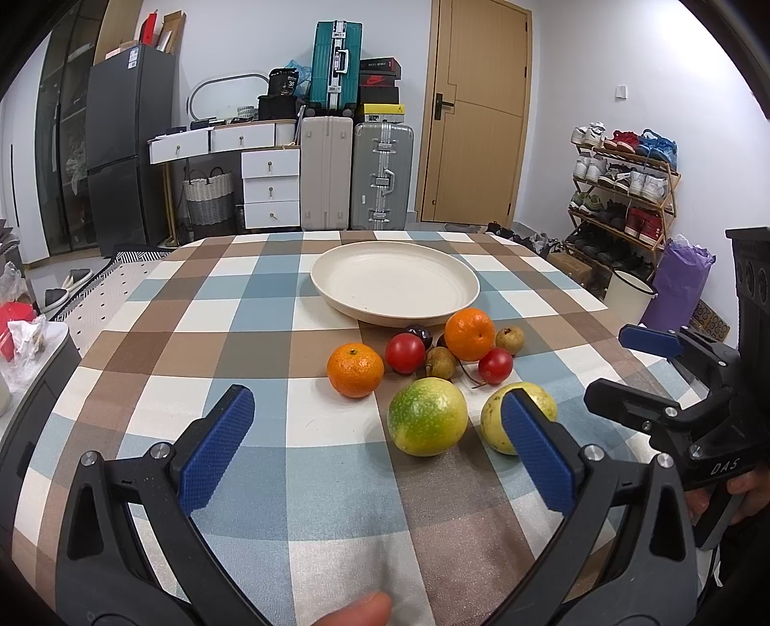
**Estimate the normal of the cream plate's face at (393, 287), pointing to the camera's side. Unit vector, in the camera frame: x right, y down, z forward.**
[0.10, -0.81, -0.57]

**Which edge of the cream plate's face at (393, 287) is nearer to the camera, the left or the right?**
Left

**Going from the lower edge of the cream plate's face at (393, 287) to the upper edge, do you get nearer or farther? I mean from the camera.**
Farther

